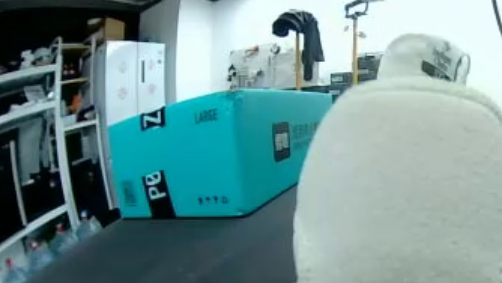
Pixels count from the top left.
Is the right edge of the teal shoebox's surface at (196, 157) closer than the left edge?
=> Yes.
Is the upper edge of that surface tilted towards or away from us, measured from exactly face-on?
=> Towards.
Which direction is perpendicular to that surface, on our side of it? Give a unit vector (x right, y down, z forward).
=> (-0.50, 0.13, -0.86)
